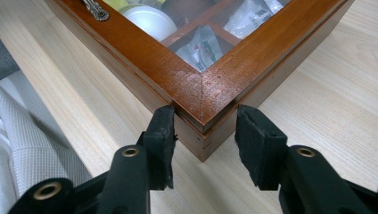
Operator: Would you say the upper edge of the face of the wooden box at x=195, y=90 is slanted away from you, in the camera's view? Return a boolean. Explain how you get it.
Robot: Normal (right, down, forward): x=-0.05, y=-0.47, z=-0.88
Result: true
